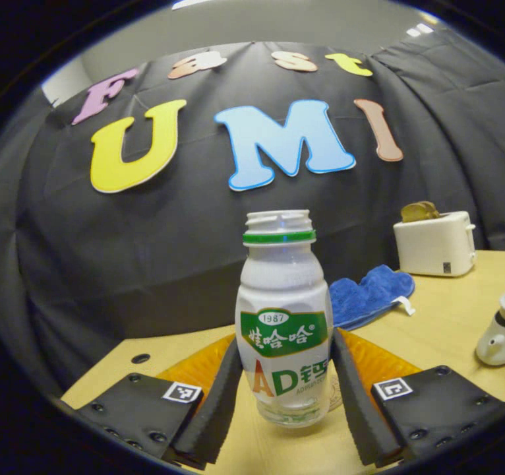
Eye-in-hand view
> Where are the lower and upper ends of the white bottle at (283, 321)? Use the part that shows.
(287, 427) and (279, 210)
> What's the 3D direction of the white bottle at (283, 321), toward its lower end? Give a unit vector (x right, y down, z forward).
[0.02, 1.00, -0.05]
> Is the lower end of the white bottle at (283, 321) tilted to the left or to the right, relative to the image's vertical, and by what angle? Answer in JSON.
{"direction": "right", "degrees": 2}
